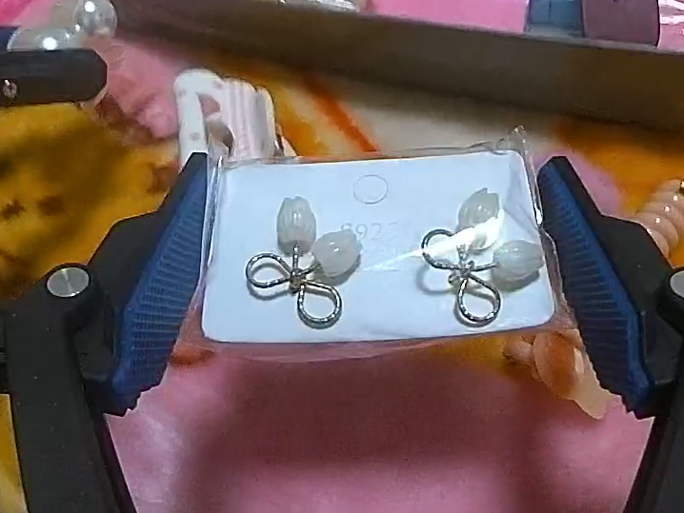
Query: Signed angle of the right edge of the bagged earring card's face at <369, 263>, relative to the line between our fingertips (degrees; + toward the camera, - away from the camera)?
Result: 2
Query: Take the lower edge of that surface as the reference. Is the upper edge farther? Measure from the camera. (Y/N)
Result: Y
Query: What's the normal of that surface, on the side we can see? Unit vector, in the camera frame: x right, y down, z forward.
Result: (-0.09, -0.37, -0.93)
